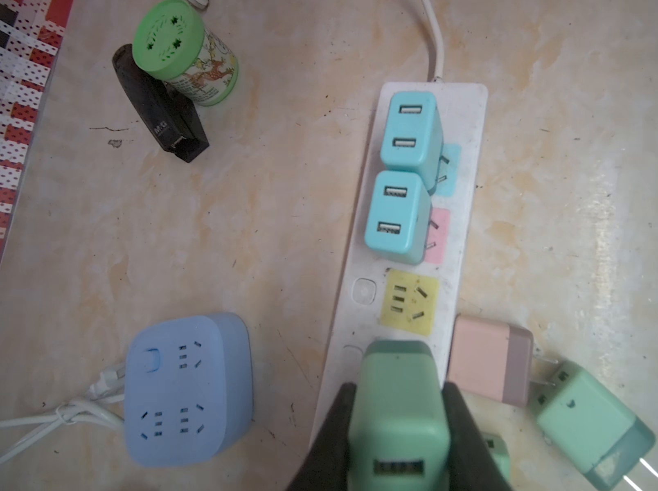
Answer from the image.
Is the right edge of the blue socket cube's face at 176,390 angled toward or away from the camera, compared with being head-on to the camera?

Toward.

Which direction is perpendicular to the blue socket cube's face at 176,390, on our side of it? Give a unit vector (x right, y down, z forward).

x=-0.46, y=-0.15, z=-0.87

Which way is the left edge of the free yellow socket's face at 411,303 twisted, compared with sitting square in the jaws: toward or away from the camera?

Away.

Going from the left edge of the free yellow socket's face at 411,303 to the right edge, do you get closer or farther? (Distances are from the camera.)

Closer.

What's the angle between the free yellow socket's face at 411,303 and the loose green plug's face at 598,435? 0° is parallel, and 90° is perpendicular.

4 deg.

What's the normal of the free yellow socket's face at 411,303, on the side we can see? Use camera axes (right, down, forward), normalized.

x=-0.47, y=-0.14, z=-0.87

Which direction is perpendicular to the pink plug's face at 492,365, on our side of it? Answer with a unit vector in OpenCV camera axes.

x=-0.51, y=-0.14, z=-0.85

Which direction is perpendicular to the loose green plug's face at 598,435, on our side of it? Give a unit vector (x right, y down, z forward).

x=-0.50, y=-0.19, z=-0.84

